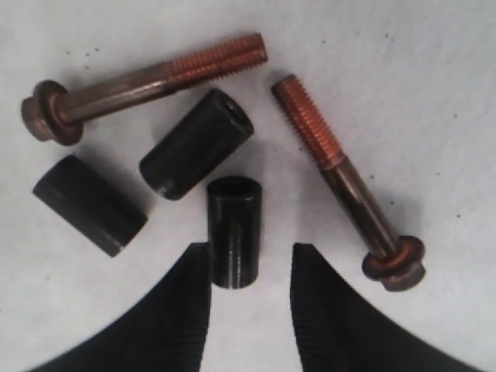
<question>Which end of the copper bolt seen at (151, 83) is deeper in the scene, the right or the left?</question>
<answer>the left end</answer>
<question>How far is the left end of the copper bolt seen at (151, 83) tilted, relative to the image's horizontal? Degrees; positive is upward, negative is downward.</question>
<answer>-18</answer>
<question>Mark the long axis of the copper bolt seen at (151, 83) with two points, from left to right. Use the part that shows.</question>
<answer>(25, 123) and (264, 46)</answer>
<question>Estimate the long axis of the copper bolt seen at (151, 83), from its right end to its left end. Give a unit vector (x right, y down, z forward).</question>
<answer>[-0.95, 0.26, 0.15]</answer>
